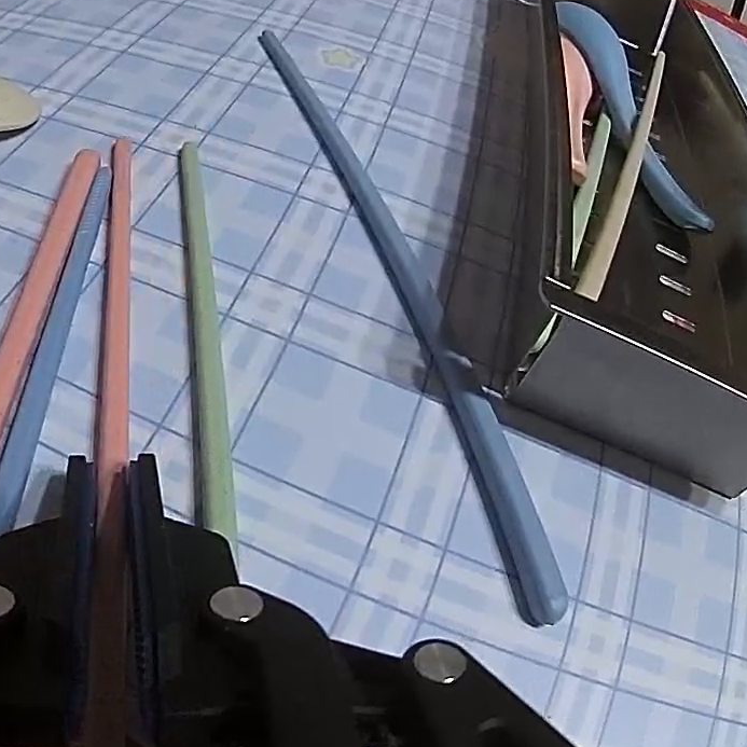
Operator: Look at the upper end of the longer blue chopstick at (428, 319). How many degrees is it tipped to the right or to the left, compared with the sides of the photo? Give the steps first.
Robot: Ends: upper (263, 31); lower (548, 625)
Result: 26 deg to the left
